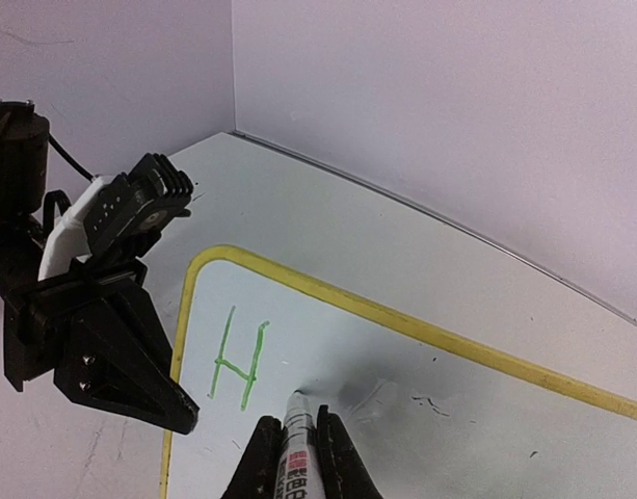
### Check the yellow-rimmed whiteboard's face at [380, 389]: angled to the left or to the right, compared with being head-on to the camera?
To the left.

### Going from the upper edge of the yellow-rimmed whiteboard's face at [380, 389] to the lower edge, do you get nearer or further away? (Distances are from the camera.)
Further away.

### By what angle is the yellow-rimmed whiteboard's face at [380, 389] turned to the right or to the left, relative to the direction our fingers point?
24 degrees to the left.

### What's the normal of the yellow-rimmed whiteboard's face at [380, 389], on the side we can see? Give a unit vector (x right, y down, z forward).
(-0.33, 0.13, -0.93)

